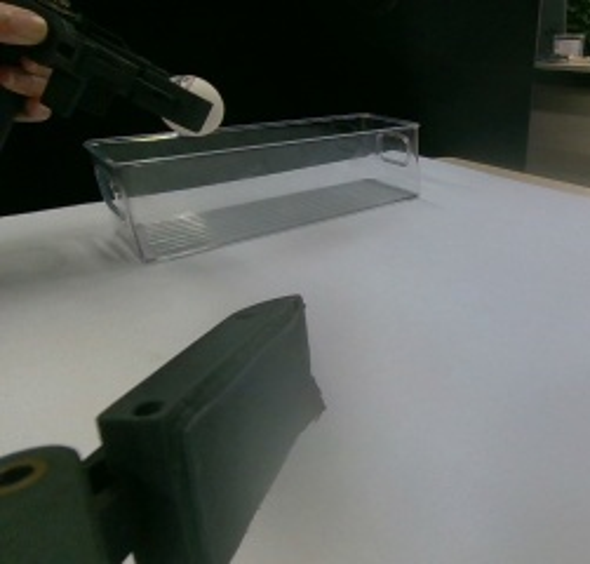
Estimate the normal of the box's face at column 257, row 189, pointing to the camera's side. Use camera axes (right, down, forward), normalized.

(0.46, 0.40, -0.79)

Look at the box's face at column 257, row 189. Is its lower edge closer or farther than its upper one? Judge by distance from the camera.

Farther

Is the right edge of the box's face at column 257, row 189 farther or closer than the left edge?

Farther

